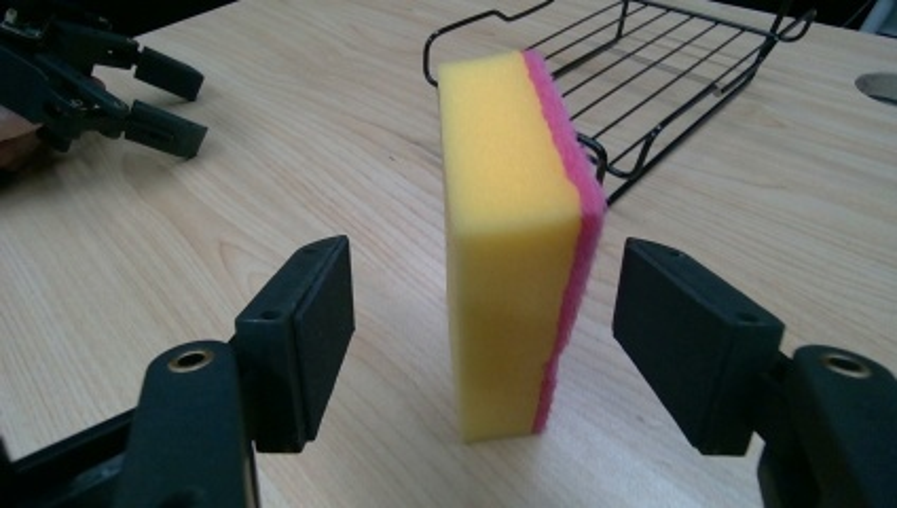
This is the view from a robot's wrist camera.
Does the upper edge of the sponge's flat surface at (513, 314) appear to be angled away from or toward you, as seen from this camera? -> toward
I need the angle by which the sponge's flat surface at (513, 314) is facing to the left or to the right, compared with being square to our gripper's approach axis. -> 5° right
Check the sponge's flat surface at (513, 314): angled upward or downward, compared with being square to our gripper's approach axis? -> down
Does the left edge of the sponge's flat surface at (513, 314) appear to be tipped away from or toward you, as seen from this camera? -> toward
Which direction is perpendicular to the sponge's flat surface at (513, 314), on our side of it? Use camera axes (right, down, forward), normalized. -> (0.07, 0.74, -0.67)
